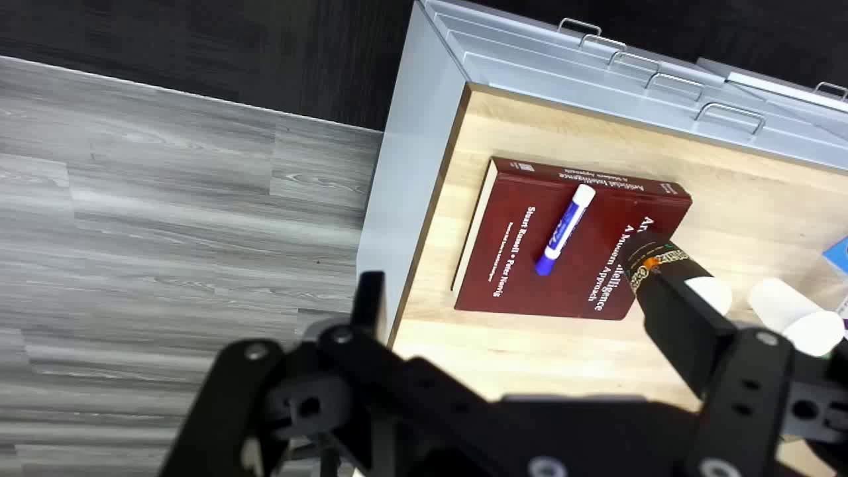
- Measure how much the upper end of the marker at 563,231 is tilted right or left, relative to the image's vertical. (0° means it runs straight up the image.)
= 30 degrees right
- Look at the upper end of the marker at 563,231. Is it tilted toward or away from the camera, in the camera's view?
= toward the camera
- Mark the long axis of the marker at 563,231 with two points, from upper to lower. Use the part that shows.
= 589,186 and 538,274
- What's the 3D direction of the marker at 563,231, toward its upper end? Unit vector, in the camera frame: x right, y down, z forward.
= (0.29, -0.77, -0.56)
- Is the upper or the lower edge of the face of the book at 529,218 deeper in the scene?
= the lower edge
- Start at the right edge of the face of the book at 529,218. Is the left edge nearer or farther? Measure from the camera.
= nearer
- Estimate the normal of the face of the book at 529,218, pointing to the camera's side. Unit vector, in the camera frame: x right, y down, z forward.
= (0.11, 0.58, -0.81)
